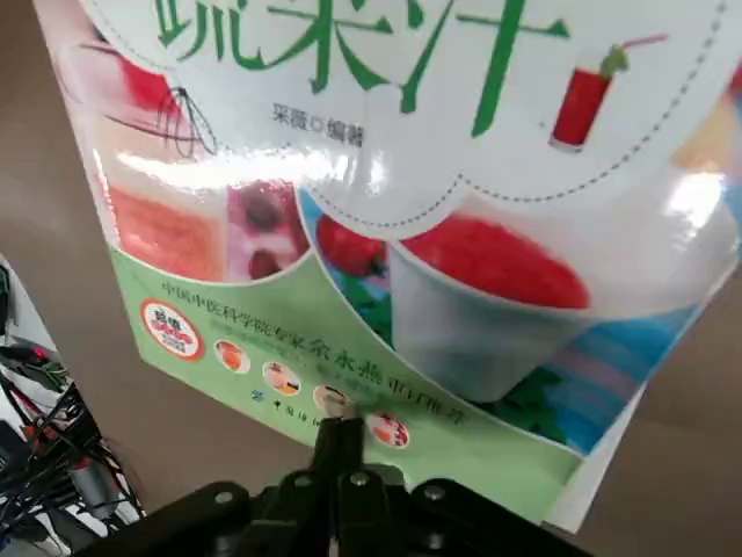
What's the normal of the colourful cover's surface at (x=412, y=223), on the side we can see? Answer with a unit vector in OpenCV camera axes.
[-0.39, 0.50, -0.77]
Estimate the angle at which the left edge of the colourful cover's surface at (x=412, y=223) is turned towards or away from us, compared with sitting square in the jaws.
23 deg away.
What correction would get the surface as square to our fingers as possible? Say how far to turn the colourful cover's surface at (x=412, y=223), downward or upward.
Turn it 26 deg up.
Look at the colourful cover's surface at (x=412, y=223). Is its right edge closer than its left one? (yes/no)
Yes.
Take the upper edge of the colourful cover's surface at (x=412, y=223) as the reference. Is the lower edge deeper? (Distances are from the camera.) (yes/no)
Yes.
